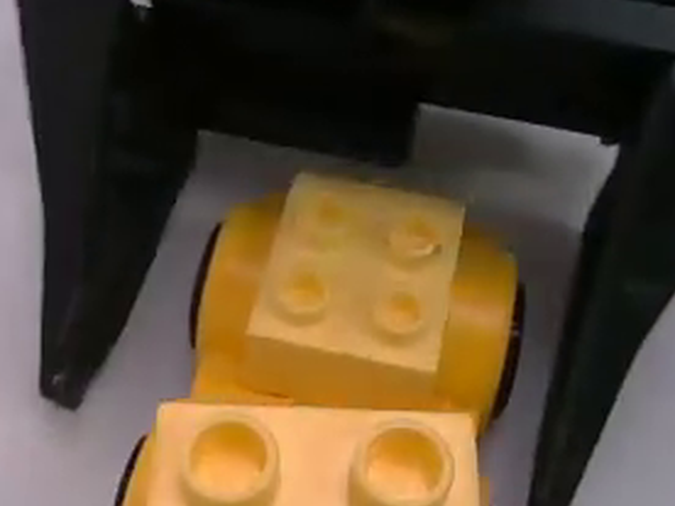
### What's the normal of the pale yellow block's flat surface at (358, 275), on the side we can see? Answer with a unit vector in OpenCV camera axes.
x=0.11, y=-0.58, z=-0.81

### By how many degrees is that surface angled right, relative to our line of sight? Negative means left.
9

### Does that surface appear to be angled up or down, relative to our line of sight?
up

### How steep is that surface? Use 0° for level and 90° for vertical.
3°

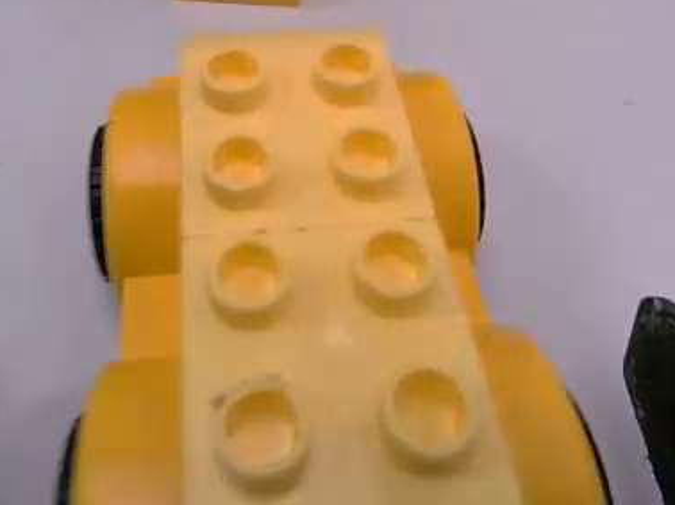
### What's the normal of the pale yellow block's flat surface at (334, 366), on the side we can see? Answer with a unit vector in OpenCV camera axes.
x=0.05, y=-0.47, z=-0.88

